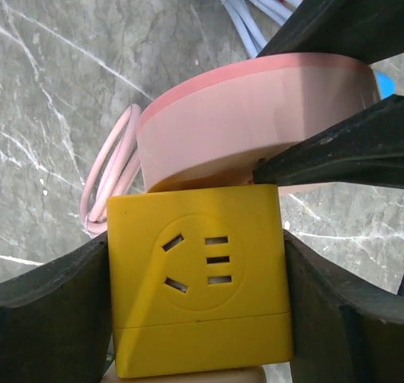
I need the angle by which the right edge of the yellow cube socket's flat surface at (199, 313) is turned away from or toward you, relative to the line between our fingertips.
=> away by 2 degrees
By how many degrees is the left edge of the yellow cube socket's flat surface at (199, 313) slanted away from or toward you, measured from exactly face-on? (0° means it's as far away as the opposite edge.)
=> 0 degrees
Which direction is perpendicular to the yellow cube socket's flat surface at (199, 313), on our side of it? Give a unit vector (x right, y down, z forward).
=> x=0.00, y=-0.14, z=-0.99
